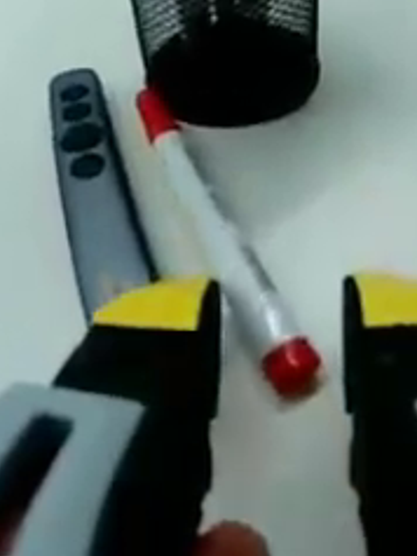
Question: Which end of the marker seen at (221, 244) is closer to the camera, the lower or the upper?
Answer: Lower.

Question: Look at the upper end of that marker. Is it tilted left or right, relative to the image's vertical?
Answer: Left.

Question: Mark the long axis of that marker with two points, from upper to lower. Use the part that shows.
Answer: (144, 90) and (309, 391)

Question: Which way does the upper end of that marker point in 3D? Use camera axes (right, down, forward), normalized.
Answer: (-0.37, -0.77, 0.51)

